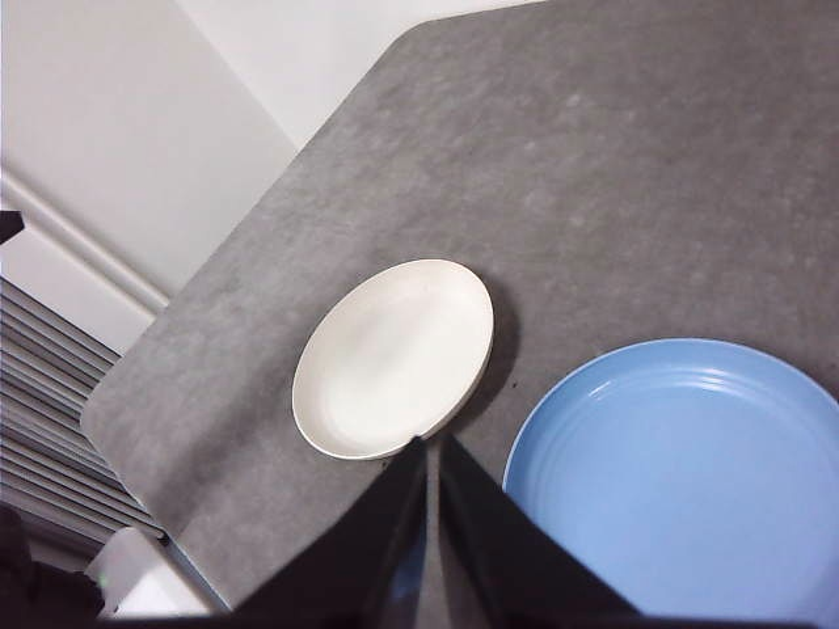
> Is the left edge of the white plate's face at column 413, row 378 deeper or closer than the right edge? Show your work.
Normal (right, down, forward): x=-0.52, y=-0.53, z=-0.67
Result: Deeper
